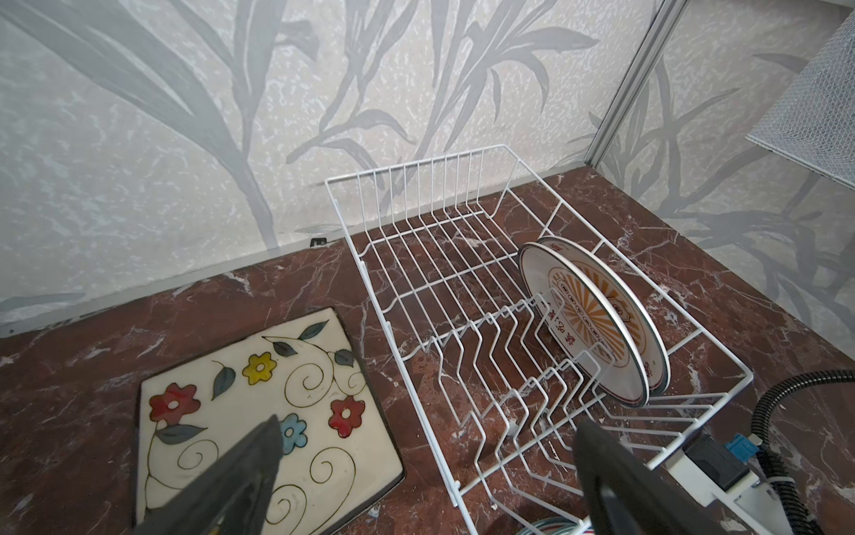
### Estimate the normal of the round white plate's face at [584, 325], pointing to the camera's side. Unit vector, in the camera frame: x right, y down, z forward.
[-0.87, 0.49, -0.02]

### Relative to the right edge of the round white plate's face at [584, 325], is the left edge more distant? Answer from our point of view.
Yes.

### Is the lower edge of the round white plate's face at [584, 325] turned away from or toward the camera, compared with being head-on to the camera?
Away.

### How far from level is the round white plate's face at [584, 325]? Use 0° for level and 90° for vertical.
67°.

